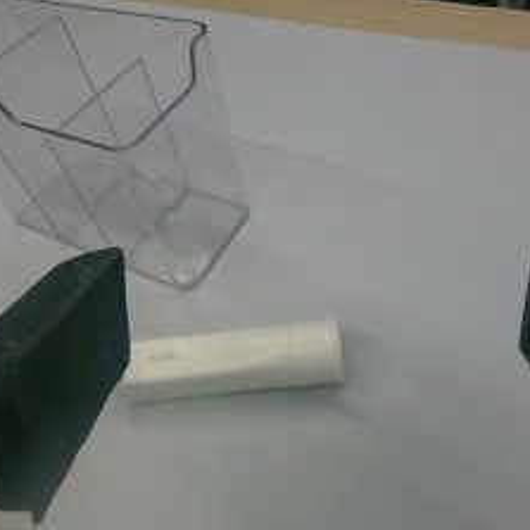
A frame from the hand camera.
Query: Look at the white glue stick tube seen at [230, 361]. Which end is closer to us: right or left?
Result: Right.
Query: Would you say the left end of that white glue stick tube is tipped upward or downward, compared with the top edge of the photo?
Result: Down.
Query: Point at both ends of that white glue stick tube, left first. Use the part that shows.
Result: [116, 377] and [339, 345]
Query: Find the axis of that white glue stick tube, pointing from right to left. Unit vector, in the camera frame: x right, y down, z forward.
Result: [-0.98, 0.16, 0.14]
